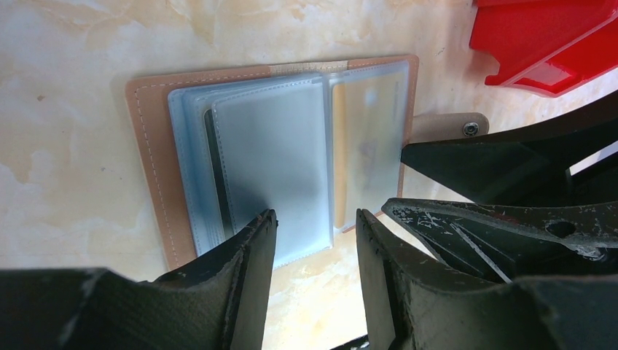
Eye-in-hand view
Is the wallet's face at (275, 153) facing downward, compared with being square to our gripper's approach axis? no
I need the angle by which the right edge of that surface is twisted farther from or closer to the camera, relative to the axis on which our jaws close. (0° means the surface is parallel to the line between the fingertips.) 36 degrees farther
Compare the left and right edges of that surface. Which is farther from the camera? right
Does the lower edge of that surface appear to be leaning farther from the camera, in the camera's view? yes
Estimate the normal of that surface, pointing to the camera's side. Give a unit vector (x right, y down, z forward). [0.58, 0.31, -0.76]
